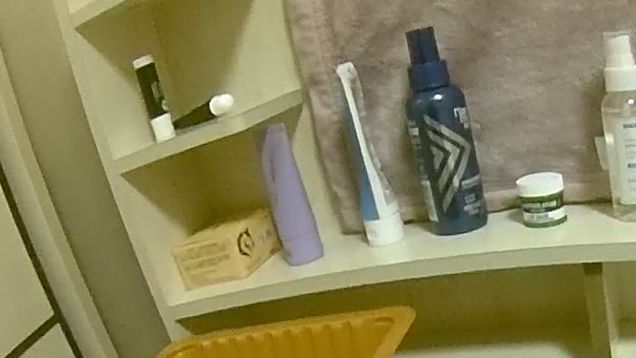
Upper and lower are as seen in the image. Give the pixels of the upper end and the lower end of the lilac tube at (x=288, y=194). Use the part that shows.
(x=269, y=126) and (x=308, y=262)
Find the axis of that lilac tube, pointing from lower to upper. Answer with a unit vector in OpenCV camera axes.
[-0.28, -0.95, -0.14]
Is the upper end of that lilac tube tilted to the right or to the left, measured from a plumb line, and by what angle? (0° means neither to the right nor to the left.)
1° right
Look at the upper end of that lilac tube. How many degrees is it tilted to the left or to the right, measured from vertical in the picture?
16° left
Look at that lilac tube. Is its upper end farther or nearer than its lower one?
nearer
